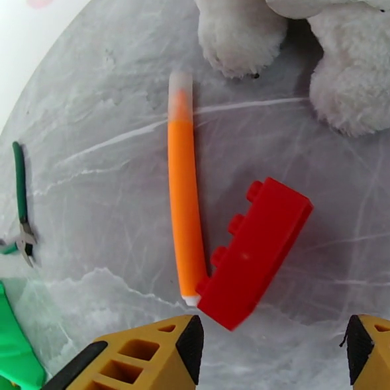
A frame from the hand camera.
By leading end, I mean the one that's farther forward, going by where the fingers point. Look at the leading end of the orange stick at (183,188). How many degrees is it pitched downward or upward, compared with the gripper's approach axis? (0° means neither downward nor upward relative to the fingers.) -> up by 51 degrees
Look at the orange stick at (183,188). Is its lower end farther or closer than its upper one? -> closer
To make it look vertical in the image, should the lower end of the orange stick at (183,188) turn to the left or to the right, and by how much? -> turn it left by 4 degrees
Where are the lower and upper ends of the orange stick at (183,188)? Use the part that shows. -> (197,306) and (181,71)
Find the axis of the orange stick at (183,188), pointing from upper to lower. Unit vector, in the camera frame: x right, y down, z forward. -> [0.08, 0.97, -0.22]
